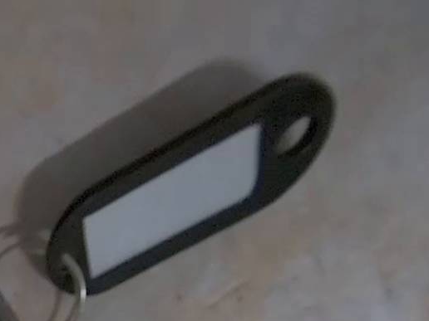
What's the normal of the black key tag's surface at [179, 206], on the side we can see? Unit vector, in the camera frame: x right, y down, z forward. x=0.49, y=0.10, z=-0.86
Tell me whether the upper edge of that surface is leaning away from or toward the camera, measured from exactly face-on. Toward
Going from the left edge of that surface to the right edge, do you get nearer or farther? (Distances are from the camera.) Farther
